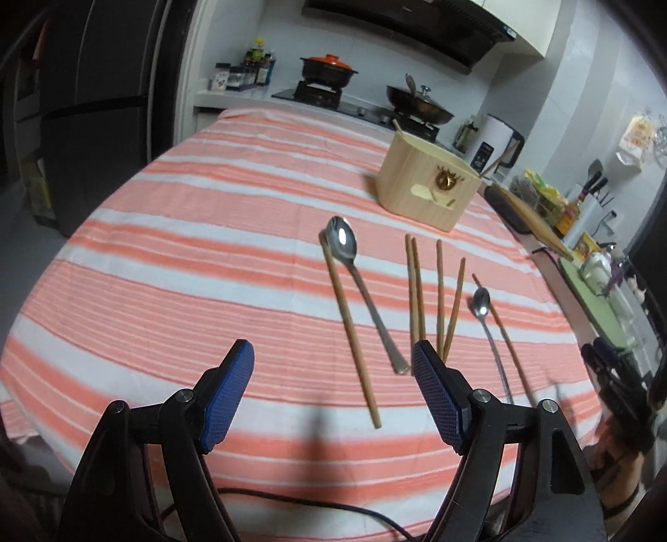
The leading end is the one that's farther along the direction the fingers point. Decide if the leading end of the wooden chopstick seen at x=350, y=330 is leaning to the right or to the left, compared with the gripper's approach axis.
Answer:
to the left
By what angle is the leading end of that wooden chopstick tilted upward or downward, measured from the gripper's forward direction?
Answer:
upward by 32 degrees
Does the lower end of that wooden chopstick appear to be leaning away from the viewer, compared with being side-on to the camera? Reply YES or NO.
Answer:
NO
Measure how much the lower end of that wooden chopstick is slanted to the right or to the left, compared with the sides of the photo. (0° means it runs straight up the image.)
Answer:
to the right by 16 degrees
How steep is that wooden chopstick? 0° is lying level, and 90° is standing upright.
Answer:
1 degree
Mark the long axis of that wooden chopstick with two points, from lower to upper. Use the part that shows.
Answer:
x=379, y=428 and x=321, y=232
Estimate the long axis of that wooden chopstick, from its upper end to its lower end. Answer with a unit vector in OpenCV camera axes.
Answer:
[0.21, 0.71, -0.67]
